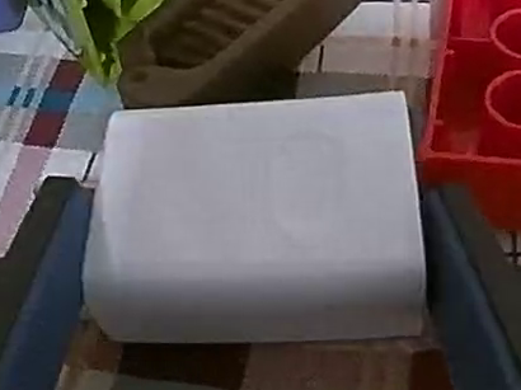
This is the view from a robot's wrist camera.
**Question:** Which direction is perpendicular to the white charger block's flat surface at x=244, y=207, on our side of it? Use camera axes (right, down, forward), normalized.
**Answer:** [-0.12, -0.52, -0.85]

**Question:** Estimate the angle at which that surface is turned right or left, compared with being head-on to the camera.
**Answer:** left by 9°

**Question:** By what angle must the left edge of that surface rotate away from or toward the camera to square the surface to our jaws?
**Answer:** turn it toward the camera by 7°

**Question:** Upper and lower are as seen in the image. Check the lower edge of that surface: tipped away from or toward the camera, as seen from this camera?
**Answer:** toward

